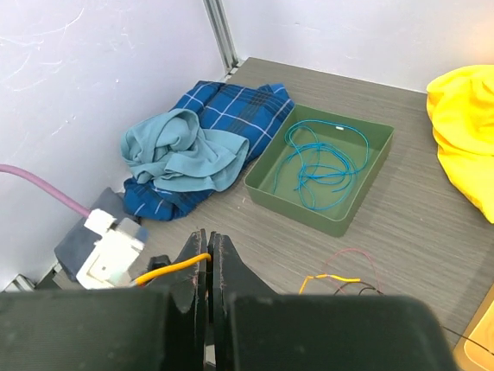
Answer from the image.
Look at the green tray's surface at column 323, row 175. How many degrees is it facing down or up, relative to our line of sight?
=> 35 degrees up
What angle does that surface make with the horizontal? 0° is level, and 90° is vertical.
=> 1 degree
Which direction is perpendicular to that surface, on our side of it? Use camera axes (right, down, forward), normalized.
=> (-0.22, -0.55, -0.81)
